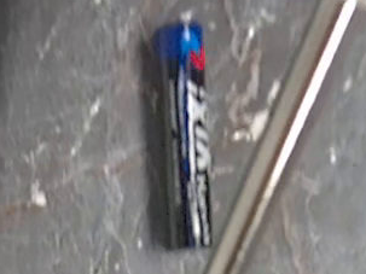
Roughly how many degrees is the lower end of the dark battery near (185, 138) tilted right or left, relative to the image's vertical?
3 degrees right
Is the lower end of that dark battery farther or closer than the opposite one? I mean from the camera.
closer
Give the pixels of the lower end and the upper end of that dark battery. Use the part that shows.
(191, 249) and (178, 21)
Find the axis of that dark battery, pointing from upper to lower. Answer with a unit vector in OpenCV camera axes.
(0.08, 0.98, -0.17)
